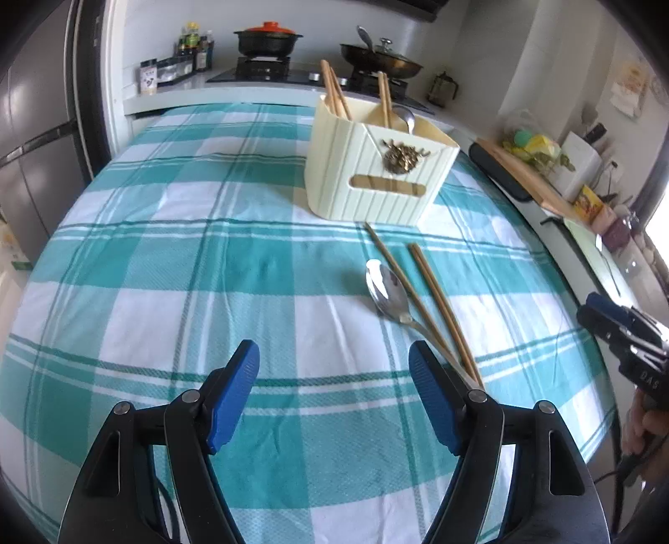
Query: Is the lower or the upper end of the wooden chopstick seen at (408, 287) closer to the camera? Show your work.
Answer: Ends: lower (448, 353); upper (364, 222)
Axis, upper to lower (right, down, forward): x=0.39, y=0.76, z=-0.52
Result: the lower end
